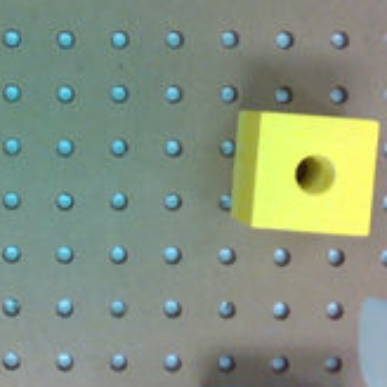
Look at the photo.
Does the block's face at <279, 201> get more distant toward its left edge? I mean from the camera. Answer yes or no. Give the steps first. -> Normal (right, down, forward): [0.24, 0.12, -0.96]
Result: No.
